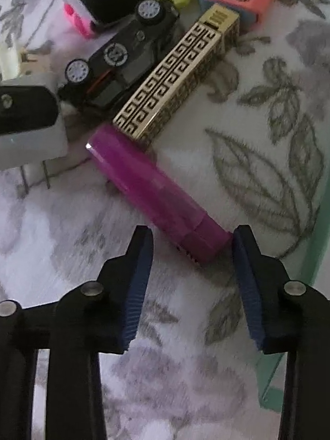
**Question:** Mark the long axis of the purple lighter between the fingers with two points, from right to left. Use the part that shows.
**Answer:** (218, 255) and (93, 133)

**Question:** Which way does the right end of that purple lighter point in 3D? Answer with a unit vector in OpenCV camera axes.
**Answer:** x=0.72, y=0.69, z=-0.07

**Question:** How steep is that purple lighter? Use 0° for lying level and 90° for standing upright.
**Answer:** 6°

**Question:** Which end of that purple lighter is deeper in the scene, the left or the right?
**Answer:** The left end

